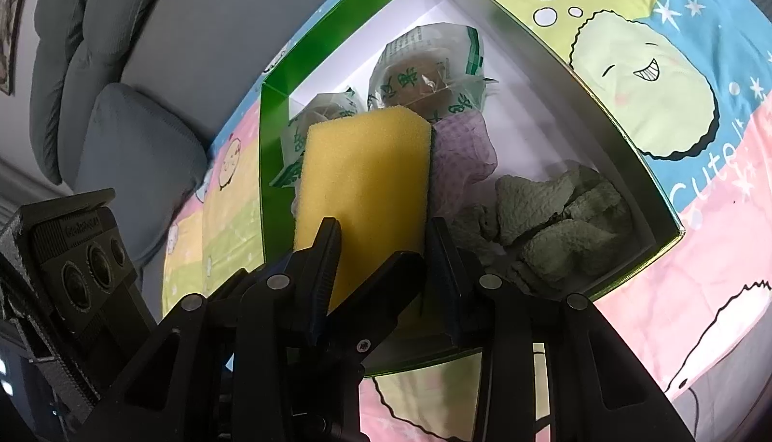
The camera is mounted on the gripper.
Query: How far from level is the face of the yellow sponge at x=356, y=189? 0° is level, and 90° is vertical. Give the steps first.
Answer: Normal (right, down, forward): (-0.59, -0.04, -0.81)
Up: (-0.55, -0.24, -0.80)
Result: 12°
